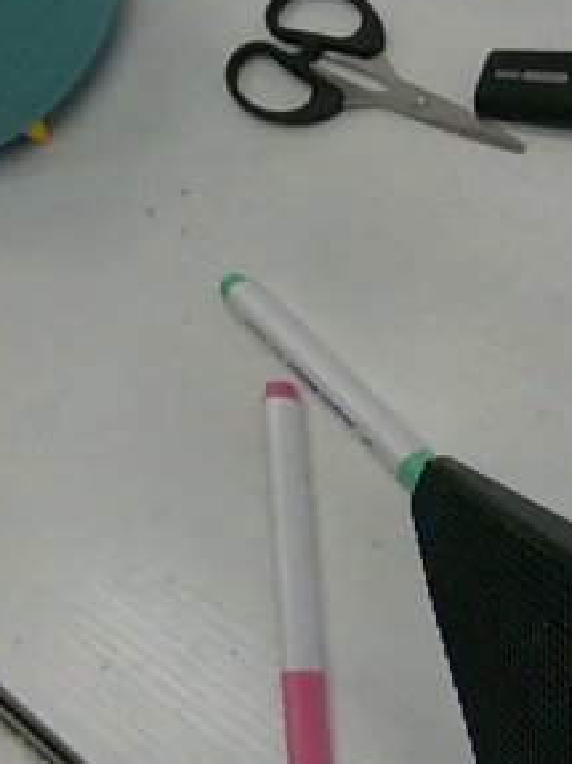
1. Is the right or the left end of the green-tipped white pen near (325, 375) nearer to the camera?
Right.
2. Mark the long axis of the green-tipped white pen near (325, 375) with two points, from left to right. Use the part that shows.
(226, 278) and (427, 474)
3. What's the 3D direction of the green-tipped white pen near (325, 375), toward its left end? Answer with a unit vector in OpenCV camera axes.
x=-0.63, y=-0.64, z=0.44
